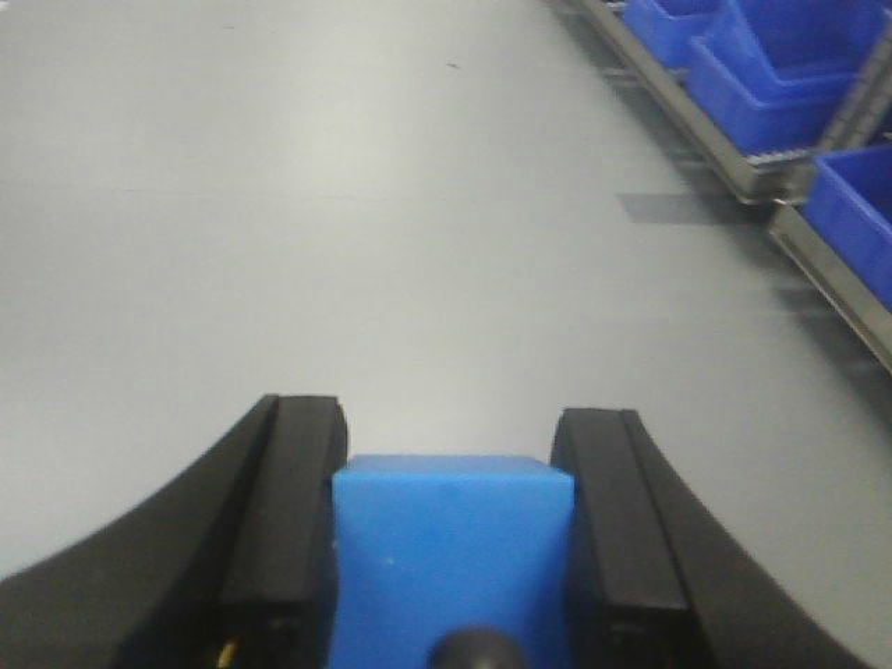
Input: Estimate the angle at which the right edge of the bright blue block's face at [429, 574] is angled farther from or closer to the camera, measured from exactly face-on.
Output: 7° farther from the camera.
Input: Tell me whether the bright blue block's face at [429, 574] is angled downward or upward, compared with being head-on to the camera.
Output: Downward.
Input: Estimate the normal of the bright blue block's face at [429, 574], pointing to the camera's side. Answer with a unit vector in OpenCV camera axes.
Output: (0.13, 0.10, -0.99)
